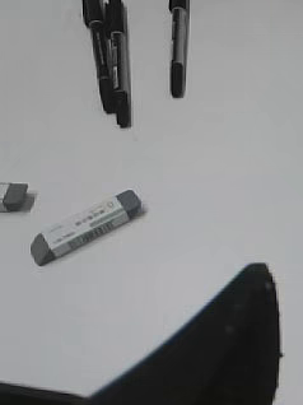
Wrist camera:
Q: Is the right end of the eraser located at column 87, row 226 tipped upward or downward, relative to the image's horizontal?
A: Up
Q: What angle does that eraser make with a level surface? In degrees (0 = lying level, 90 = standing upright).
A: 0°
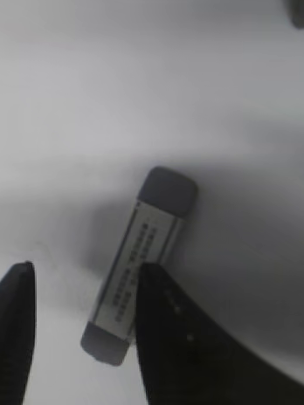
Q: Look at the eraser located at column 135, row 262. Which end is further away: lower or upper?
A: Lower
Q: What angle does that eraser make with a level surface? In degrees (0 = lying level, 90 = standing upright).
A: 2°
